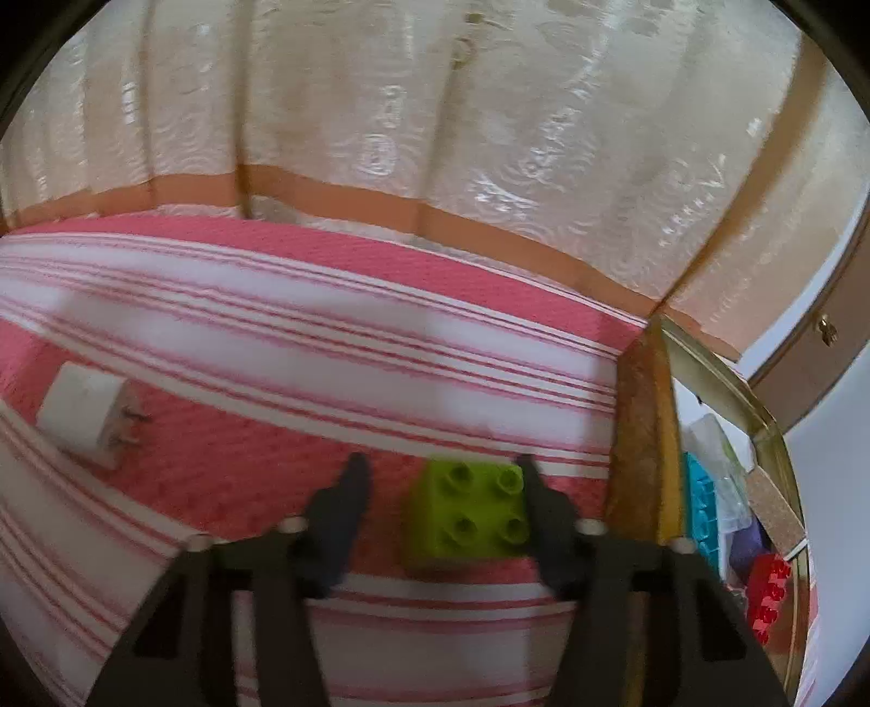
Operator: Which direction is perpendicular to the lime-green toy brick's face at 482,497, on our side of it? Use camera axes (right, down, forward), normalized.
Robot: (0.23, -0.62, -0.75)
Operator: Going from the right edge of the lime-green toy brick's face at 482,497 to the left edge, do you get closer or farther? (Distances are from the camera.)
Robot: closer
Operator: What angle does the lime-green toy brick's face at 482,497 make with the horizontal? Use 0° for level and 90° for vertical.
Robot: 6°
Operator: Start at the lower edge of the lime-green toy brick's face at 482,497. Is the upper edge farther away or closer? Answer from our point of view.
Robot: farther away
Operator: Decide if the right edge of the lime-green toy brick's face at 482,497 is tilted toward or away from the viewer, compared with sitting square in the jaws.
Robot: away
